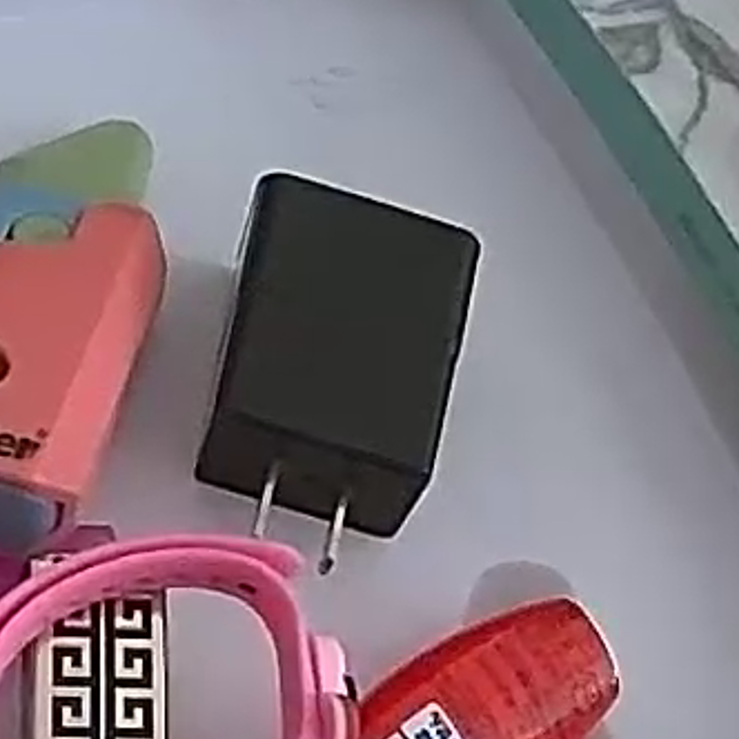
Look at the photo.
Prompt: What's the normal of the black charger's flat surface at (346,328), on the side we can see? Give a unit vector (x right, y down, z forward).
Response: x=0.27, y=-0.47, z=-0.84

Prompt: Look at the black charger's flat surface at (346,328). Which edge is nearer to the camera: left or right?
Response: Left

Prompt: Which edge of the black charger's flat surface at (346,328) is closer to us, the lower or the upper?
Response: Lower

